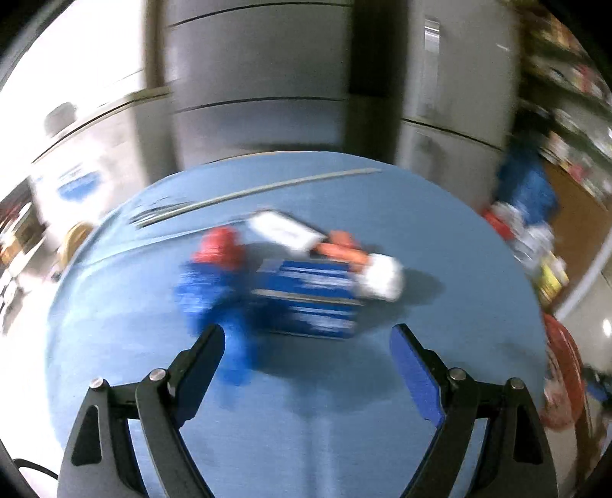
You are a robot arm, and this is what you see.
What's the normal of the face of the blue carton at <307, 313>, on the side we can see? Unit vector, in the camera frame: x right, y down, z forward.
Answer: (-0.10, 0.28, -0.96)
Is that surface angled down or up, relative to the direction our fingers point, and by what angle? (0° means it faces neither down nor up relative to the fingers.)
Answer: down by 4 deg
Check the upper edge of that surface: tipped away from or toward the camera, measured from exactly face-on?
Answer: toward the camera
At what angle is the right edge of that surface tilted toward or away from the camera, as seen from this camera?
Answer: toward the camera by 6 deg
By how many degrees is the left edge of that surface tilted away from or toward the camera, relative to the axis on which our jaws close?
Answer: away from the camera by 6 deg
